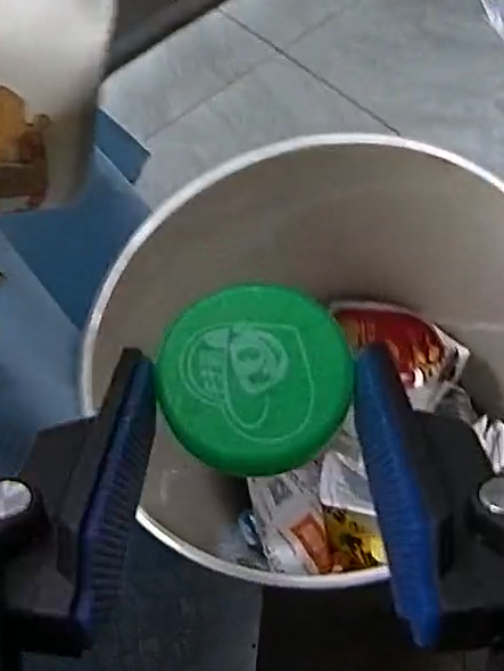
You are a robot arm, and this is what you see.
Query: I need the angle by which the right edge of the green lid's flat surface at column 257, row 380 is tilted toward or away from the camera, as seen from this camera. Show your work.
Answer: Normal (right, down, forward): x=-0.05, y=-0.36, z=-0.93
Result: 2 degrees toward.
